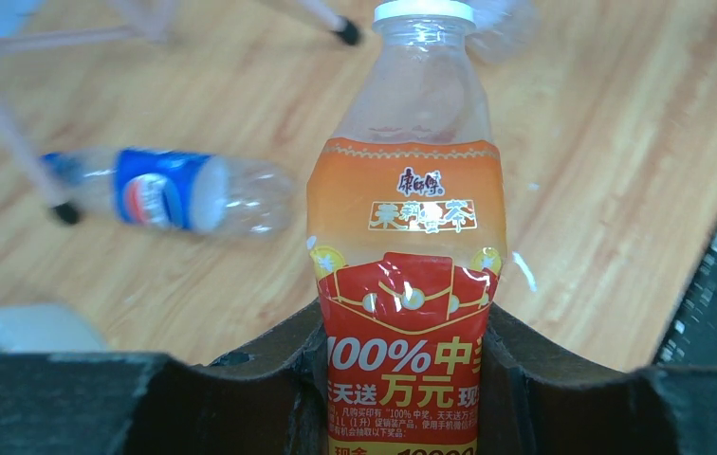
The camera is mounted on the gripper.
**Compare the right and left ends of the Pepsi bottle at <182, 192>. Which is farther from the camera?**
left

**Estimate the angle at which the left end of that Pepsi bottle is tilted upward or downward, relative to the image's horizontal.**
up by 7 degrees

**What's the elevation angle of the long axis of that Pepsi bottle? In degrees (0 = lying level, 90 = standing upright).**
3 degrees

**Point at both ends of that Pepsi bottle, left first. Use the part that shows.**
<40, 174> and <291, 206>

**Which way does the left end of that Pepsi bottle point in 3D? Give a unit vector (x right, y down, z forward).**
[-0.94, -0.13, 0.32]

